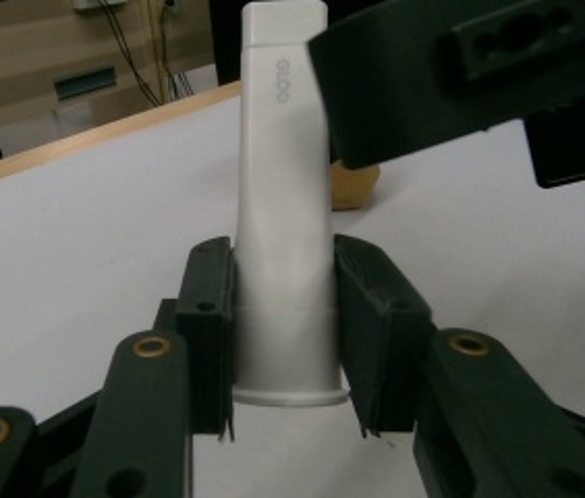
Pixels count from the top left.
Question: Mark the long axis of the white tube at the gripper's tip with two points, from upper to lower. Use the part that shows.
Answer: x=276, y=1 and x=292, y=406

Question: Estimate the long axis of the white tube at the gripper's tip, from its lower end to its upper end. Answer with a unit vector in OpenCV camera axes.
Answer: x=-0.04, y=-0.98, z=0.19

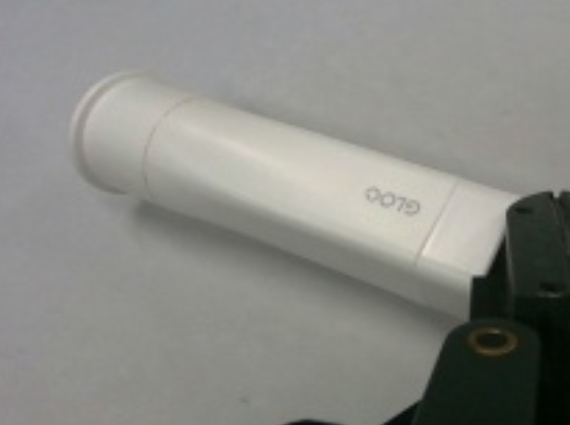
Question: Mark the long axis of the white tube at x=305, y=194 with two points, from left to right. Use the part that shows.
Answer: x=74, y=116 and x=494, y=259

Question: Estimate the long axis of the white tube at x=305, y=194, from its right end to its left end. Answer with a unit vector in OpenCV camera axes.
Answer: x=-0.81, y=-0.30, z=0.51

